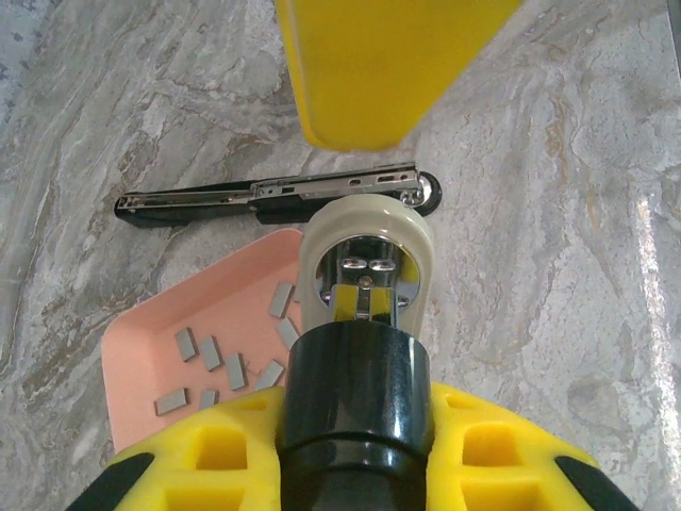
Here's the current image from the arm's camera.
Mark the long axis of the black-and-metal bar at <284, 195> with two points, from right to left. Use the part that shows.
<440, 176> and <114, 216>
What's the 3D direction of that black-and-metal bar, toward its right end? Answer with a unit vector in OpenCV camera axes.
[0.95, -0.07, -0.32]
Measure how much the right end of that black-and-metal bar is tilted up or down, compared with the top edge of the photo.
7 degrees up
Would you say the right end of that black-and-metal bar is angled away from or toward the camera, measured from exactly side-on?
toward
